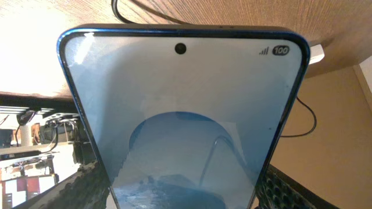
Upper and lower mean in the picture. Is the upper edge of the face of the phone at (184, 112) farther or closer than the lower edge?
closer
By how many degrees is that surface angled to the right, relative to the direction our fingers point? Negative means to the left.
-2
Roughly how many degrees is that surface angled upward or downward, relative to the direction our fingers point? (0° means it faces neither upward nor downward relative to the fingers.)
6 deg down
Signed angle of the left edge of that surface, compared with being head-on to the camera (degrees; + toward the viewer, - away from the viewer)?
-3
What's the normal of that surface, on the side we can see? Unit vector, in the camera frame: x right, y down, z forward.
[-0.04, 0.52, -0.85]
